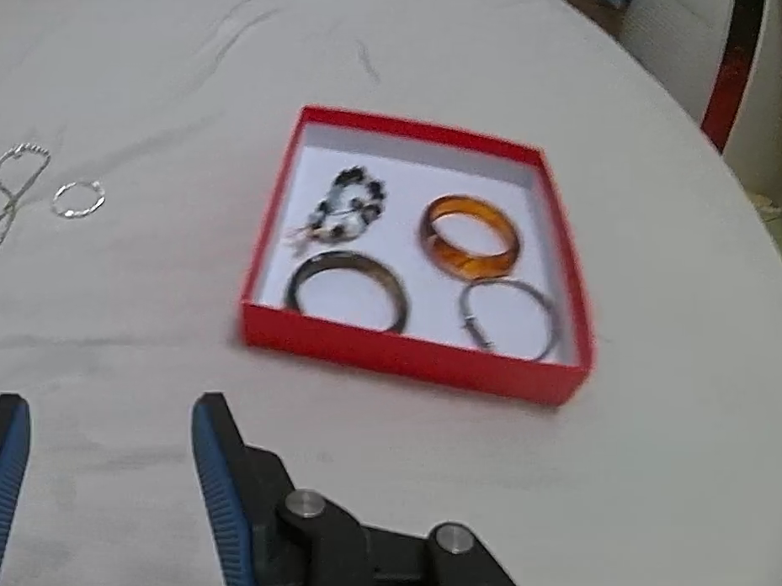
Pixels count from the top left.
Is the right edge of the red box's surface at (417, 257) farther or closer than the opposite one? farther
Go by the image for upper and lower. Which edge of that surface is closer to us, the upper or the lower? lower
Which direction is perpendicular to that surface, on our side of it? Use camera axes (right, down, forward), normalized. [0.20, -0.63, -0.75]
